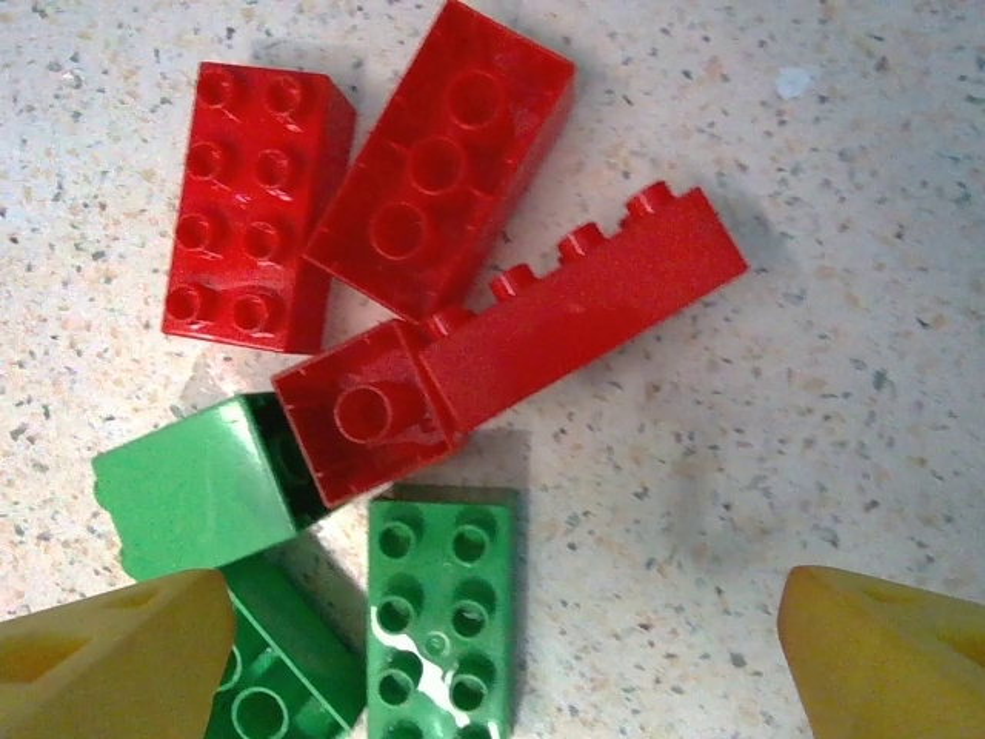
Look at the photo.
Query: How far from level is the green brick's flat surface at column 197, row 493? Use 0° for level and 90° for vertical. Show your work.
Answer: Normal (right, down, forward): (-0.17, 0.07, -0.98)
Up: (-0.11, 0.00, -0.99)
Result: 5°
